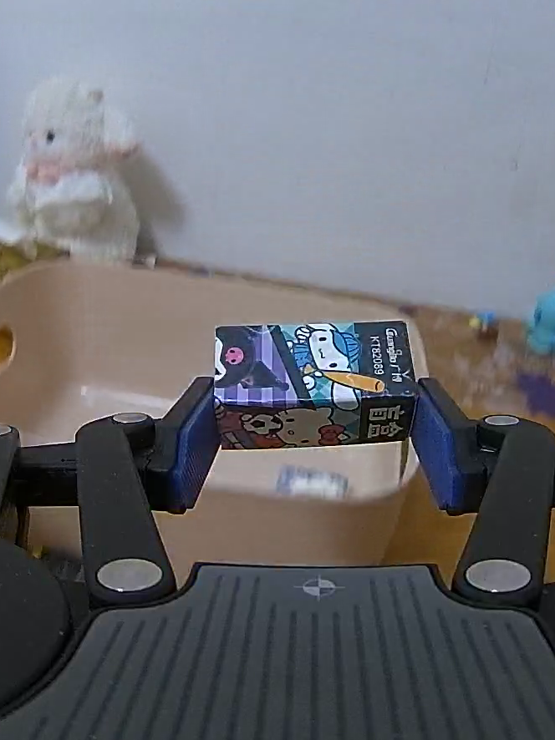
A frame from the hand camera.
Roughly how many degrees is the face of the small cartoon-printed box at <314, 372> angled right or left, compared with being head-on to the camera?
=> 4° right
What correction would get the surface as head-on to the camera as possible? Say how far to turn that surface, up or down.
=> turn it 32° down
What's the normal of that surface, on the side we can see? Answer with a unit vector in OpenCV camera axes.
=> (0.01, -0.53, -0.85)
